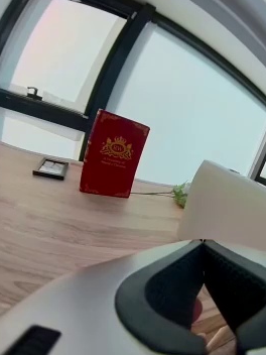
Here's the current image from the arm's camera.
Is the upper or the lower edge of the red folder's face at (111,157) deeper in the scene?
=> the lower edge
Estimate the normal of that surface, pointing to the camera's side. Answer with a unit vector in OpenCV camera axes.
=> x=0.17, y=0.37, z=-0.91
